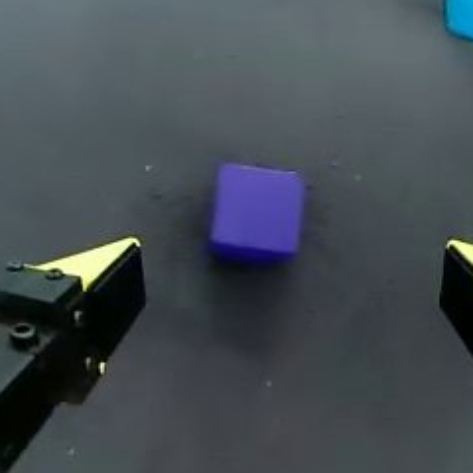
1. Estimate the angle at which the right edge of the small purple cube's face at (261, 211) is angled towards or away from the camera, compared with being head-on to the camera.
away from the camera by 6°
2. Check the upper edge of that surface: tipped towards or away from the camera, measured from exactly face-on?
away from the camera
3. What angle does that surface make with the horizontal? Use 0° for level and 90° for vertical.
3°
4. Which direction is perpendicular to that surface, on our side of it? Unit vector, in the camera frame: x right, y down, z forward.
x=0.04, y=-0.23, z=-0.97
